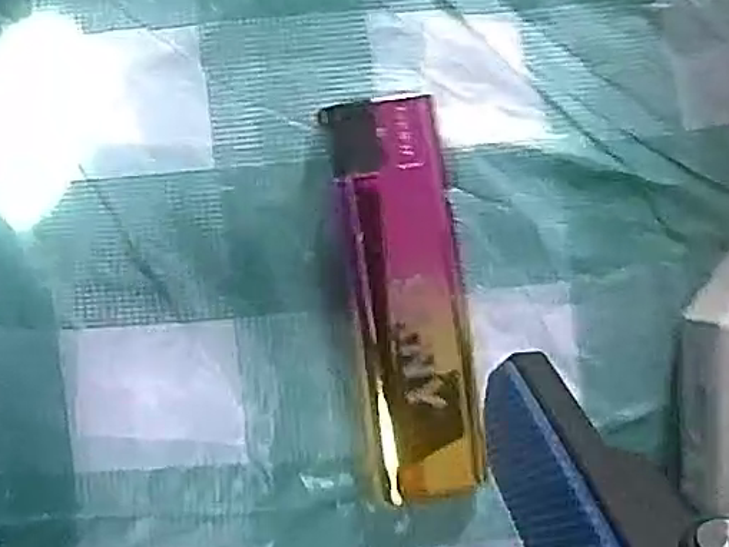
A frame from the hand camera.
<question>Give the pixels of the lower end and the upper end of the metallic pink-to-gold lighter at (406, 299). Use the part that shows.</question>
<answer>(429, 501) and (377, 98)</answer>
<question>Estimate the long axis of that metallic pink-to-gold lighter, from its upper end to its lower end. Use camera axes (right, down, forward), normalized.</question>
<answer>[0.14, 0.99, 0.06]</answer>
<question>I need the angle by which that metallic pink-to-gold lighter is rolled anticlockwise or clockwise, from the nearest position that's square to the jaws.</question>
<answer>Anticlockwise by 8 degrees</answer>
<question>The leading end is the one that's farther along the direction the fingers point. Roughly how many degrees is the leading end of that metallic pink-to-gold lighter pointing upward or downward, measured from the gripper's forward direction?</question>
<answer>Up by 67 degrees</answer>
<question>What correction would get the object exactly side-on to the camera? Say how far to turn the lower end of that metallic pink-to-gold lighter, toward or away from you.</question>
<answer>Turn it toward me by 6 degrees</answer>
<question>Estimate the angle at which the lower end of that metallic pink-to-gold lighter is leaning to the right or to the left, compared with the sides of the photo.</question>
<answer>Right by 7 degrees</answer>
